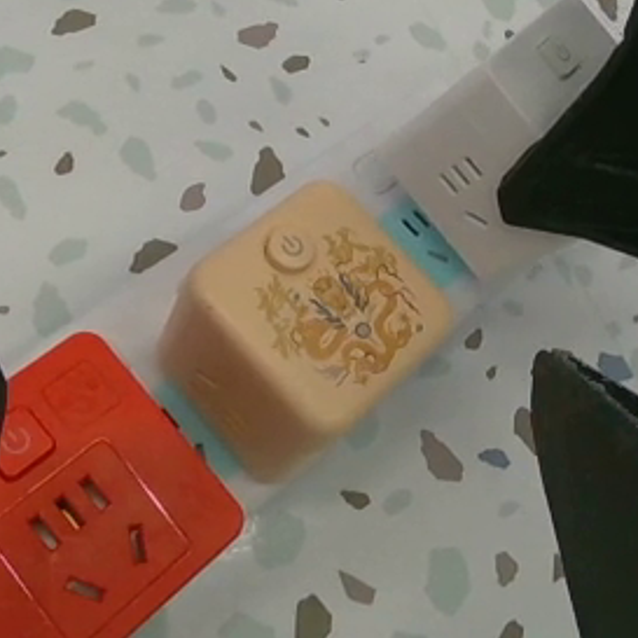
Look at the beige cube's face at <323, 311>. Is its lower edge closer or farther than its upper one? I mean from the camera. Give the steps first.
Normal (right, down, forward): [0.29, -0.38, -0.88]
Result: closer
